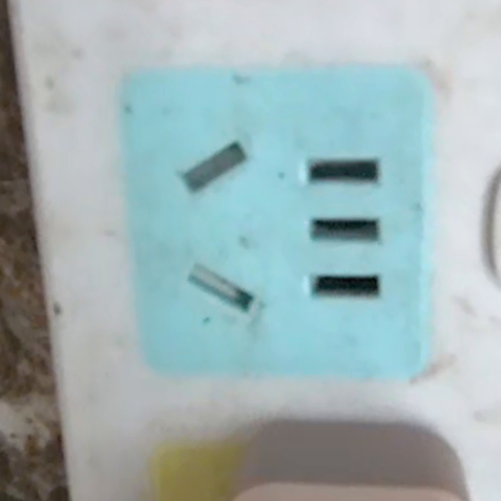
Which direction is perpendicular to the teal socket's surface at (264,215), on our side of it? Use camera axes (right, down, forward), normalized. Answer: [-0.16, 0.35, -0.92]
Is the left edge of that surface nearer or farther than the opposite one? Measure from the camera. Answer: farther
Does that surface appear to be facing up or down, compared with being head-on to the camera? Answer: down
